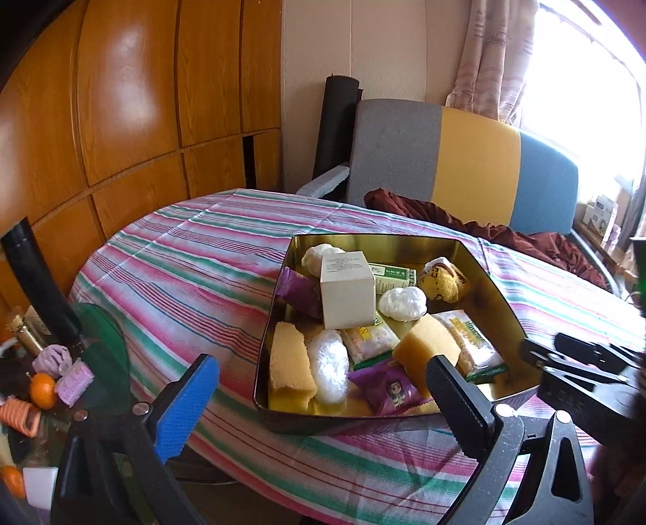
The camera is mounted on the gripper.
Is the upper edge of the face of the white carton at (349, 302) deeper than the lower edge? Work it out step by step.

Normal (right, down, forward): (-0.03, 0.27, -0.96)
Result: no

